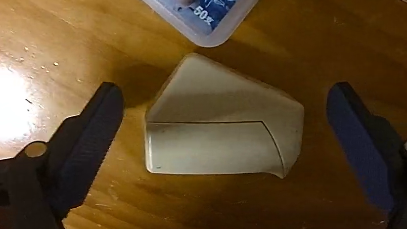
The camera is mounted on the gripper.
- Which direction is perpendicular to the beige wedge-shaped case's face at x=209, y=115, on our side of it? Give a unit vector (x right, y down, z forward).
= (0.08, 0.21, -0.97)
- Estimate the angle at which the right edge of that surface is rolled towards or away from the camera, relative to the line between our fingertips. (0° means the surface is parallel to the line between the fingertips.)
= away by 7 deg
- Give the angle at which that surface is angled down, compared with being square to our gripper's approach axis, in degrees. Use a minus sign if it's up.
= -24
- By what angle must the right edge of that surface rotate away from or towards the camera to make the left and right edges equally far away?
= turn it towards the camera by 6 deg
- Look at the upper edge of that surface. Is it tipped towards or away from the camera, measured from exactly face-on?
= towards
